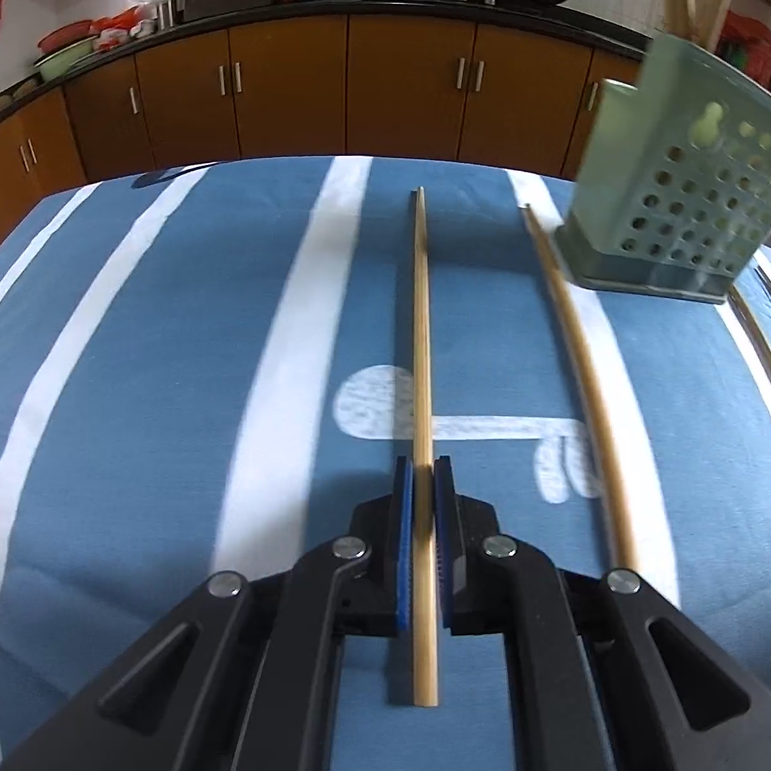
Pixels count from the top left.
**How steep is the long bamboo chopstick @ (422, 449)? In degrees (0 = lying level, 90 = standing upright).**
1°.

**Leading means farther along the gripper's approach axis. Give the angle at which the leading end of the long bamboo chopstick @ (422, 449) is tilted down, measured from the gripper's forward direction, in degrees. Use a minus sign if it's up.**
-37

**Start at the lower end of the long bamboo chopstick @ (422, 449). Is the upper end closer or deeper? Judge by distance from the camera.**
Deeper.

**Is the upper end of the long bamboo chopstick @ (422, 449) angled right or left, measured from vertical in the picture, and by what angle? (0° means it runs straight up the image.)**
Left by 1°.

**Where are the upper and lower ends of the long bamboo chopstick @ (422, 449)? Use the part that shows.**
(420, 188) and (425, 706)

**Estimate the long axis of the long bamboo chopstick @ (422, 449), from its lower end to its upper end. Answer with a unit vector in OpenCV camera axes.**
[0.05, -0.81, 0.58]

